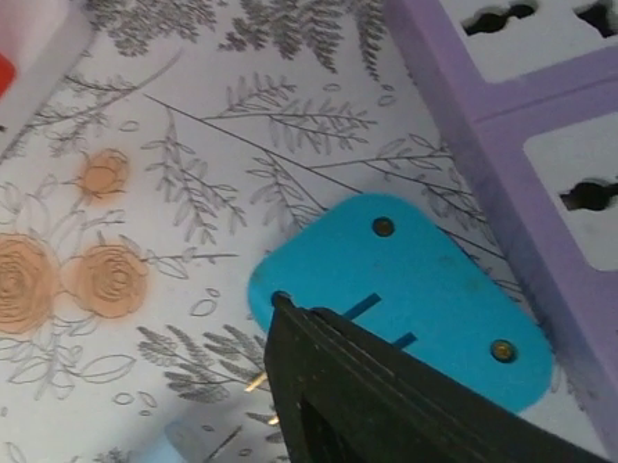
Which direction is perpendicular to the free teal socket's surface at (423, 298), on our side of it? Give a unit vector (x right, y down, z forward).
[-0.02, -0.11, -0.99]
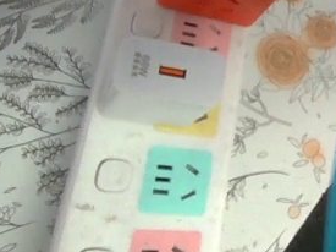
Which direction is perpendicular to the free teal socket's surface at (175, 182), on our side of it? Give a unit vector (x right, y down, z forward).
[0.21, -0.18, -0.96]
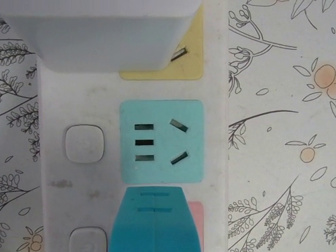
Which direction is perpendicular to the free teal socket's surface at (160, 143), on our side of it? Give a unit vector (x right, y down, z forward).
[0.15, -0.04, -0.99]
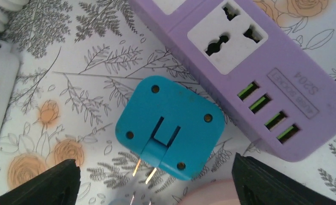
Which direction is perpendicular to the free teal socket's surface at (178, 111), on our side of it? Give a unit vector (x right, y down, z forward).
[-0.06, -0.06, -1.00]
